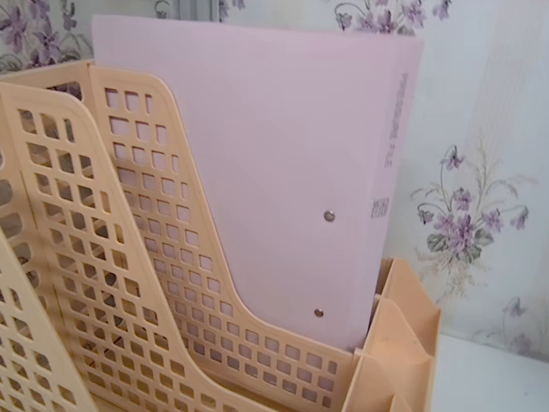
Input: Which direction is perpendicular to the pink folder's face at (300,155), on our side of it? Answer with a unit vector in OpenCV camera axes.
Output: [-0.41, 0.41, -0.82]
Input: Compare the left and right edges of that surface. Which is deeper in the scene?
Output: the left edge
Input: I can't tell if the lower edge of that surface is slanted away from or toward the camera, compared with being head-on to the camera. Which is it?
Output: away from the camera
